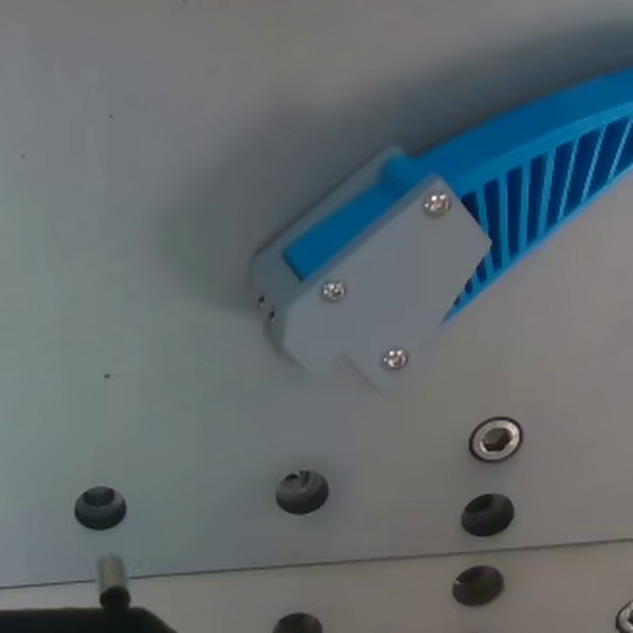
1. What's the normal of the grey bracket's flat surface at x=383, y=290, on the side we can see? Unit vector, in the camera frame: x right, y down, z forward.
x=0.29, y=0.37, z=-0.88
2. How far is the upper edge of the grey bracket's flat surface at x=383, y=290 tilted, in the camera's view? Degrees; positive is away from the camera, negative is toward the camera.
-22
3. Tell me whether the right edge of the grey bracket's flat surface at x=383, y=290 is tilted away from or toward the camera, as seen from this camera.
away from the camera
